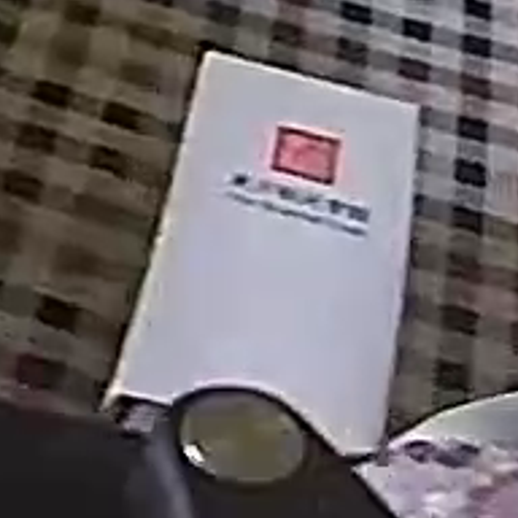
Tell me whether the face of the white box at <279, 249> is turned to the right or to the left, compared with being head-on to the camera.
Right.
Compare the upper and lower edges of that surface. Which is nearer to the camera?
Lower.
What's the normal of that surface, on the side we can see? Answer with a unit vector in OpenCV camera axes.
(0.31, -0.65, -0.69)
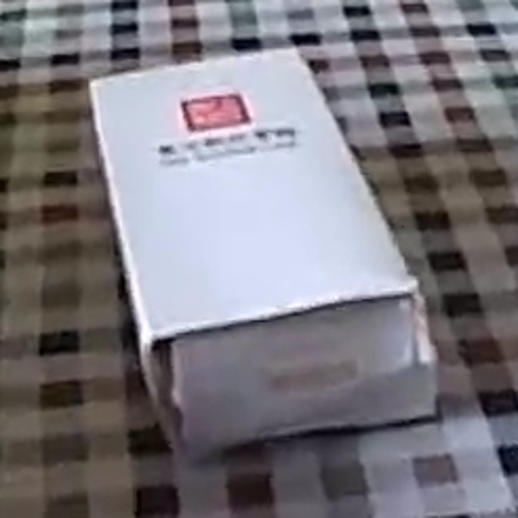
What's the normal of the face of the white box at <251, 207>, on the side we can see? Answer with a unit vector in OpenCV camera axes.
(-0.03, -0.79, -0.61)
